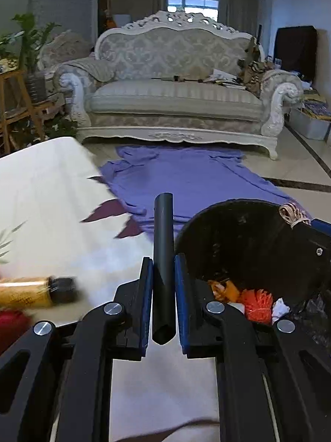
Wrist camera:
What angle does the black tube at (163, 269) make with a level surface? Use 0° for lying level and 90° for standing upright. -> 7 degrees.
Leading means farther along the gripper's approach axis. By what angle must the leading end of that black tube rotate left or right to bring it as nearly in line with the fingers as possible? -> 0 degrees.
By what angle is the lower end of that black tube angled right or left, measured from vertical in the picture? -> 0 degrees.
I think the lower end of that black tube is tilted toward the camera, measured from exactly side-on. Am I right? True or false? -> True.
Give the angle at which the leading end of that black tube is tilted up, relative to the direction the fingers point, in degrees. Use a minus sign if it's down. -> 33
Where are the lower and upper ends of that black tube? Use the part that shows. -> (164, 344) and (163, 193)
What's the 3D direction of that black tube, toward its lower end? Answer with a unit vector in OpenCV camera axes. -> x=0.01, y=0.79, z=-0.61
